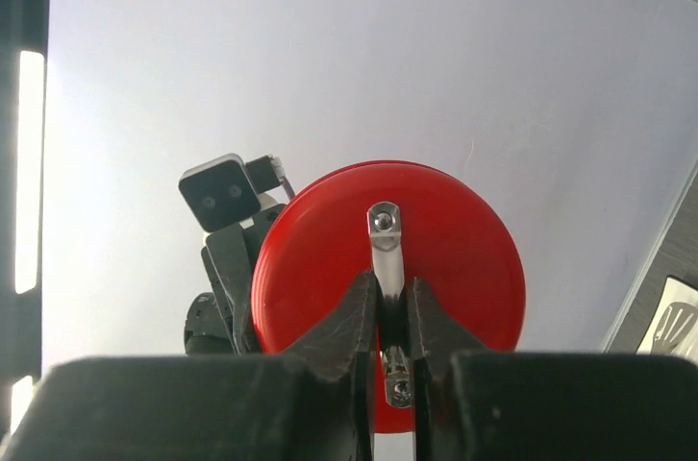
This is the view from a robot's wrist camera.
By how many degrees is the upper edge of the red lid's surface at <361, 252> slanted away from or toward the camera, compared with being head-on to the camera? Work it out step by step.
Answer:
Normal (right, down, forward): x=-0.13, y=0.05, z=-0.99
Result: toward the camera by 6 degrees
